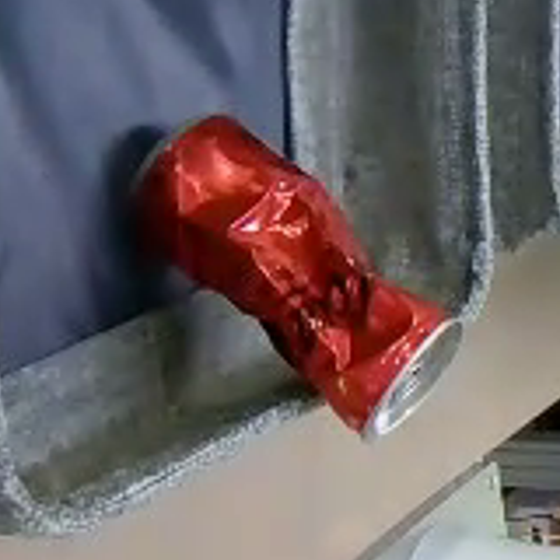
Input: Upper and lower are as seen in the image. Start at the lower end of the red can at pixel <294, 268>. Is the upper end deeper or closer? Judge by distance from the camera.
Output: Deeper
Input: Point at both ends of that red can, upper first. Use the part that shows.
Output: <167, 138> and <424, 397>
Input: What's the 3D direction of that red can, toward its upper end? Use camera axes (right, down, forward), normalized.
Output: x=-0.67, y=-0.66, z=0.34
